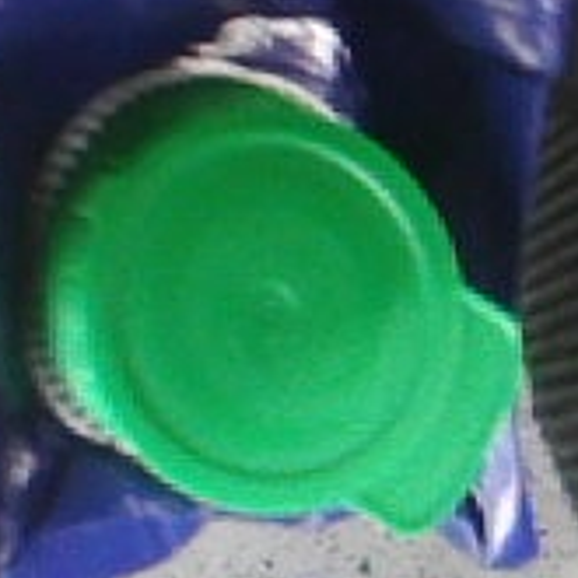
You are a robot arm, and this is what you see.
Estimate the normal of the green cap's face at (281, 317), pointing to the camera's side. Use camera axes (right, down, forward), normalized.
x=0.26, y=0.17, z=-0.95

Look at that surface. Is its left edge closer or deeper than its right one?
closer

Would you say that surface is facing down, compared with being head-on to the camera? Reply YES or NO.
YES

